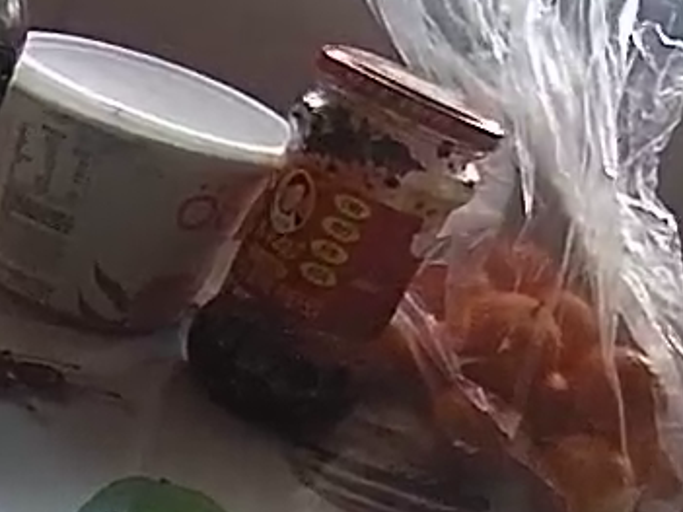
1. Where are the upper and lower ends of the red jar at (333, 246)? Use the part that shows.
(420, 75) and (248, 421)
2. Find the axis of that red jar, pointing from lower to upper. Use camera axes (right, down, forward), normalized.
[0.42, -0.86, -0.28]
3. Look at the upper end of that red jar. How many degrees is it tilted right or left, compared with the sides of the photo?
26° right
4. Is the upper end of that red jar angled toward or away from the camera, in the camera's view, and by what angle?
16° toward
